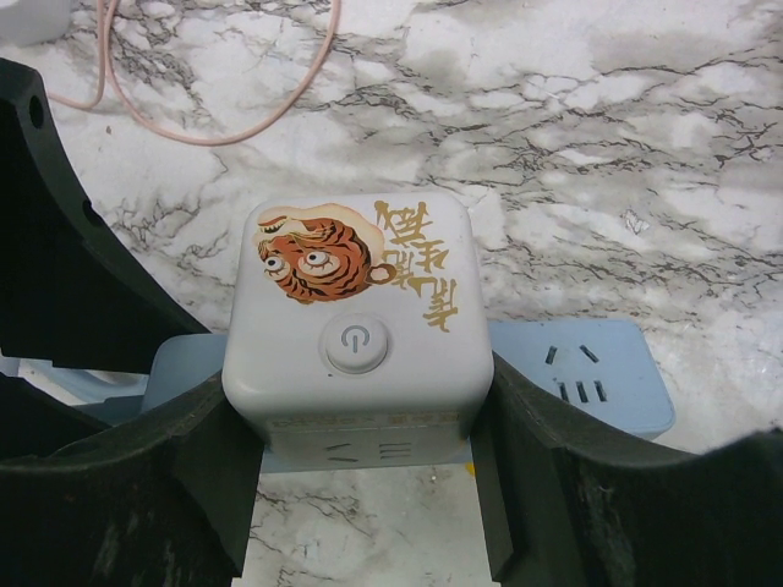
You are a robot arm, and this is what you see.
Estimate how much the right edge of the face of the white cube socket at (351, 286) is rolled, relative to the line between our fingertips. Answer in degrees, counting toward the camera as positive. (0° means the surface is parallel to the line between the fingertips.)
-1

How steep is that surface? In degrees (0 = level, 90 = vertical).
27 degrees.

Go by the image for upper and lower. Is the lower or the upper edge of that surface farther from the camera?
The upper edge.

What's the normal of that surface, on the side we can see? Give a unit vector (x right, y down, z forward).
(0.00, -0.50, -0.87)

